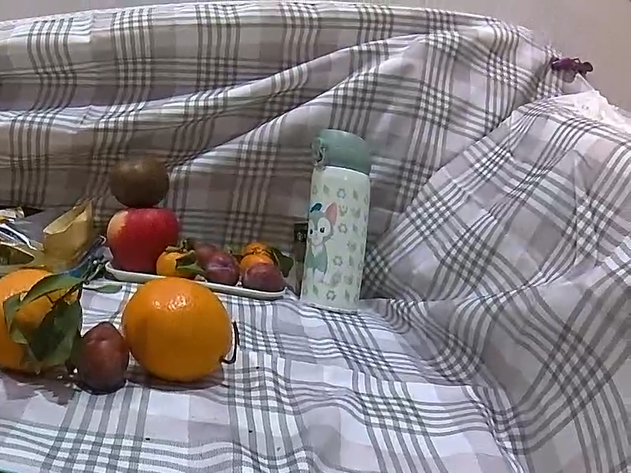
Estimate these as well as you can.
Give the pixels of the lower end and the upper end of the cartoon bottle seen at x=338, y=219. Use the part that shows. x=329, y=308 and x=341, y=131
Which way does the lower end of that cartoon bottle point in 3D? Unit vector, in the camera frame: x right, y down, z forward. (-0.12, 0.99, -0.05)
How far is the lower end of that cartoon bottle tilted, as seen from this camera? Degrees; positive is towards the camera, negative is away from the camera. 5
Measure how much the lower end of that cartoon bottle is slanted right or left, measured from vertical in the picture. Left by 4 deg
